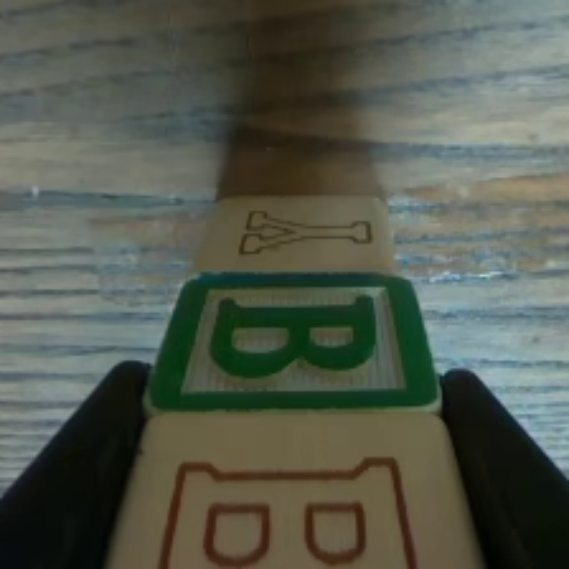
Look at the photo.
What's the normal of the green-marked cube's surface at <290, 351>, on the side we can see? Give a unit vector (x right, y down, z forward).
x=0.00, y=-0.86, z=-0.52

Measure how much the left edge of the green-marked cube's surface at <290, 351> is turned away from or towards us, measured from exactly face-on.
0 degrees

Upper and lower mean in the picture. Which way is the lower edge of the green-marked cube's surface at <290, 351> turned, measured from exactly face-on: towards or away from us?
towards us

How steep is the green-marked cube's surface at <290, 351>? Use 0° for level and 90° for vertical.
85 degrees

